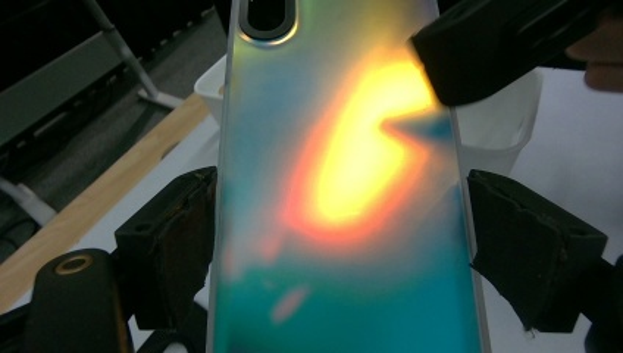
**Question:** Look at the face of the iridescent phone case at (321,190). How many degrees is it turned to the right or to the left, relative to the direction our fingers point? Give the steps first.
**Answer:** Normal (right, down, forward): x=0.03, y=-0.25, z=-0.97
Fingers: x=0.00, y=-0.30, z=0.95
Result: Right by 2 degrees.

